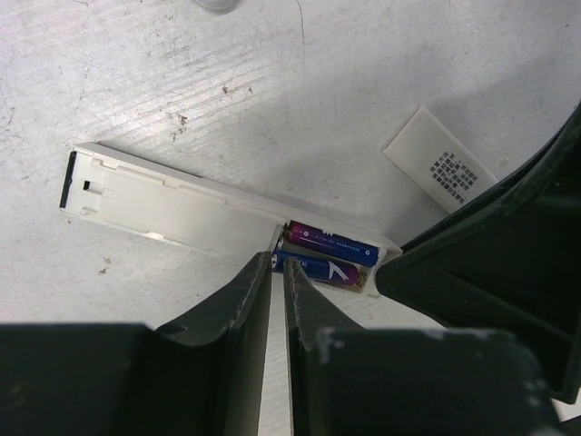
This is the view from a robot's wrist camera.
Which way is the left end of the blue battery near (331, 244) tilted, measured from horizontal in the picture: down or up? Up.
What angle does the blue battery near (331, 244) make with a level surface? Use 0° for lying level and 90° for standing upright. 1 deg.
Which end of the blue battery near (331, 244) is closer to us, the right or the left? The left end.
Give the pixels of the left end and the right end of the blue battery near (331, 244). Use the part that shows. (285, 230) and (378, 259)
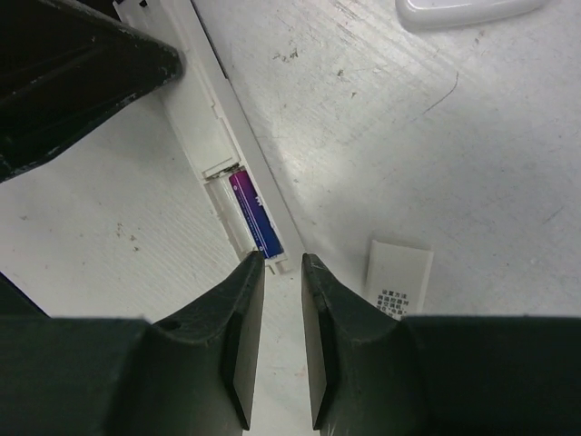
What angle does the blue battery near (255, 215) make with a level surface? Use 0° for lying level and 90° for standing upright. 3 deg.
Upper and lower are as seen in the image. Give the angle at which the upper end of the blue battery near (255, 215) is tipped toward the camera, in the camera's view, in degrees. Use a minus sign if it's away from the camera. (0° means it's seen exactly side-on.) 3
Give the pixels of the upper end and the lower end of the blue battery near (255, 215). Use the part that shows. (236, 173) and (273, 256)
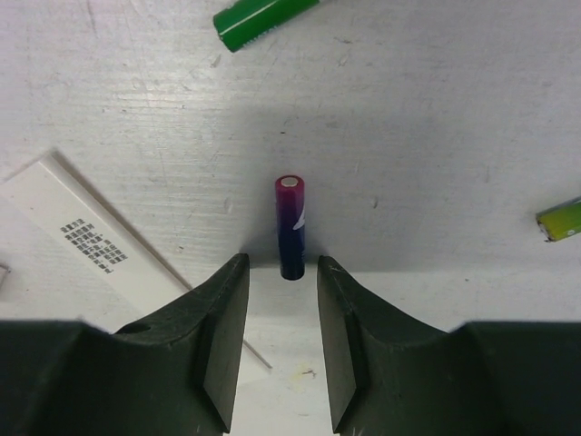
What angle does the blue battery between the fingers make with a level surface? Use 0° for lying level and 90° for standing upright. 0 deg.
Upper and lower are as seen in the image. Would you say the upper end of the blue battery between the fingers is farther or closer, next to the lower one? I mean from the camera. Closer.
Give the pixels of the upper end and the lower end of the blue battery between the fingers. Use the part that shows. (290, 175) and (292, 280)
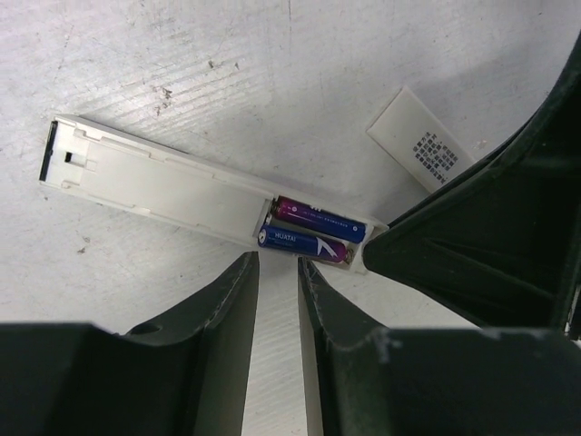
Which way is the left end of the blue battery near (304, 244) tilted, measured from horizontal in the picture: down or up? Up.
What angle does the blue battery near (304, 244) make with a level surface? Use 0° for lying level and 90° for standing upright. 7 deg.
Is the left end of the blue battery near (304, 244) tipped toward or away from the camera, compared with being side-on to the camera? Toward the camera.
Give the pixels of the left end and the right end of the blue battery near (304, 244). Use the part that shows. (258, 234) and (351, 255)
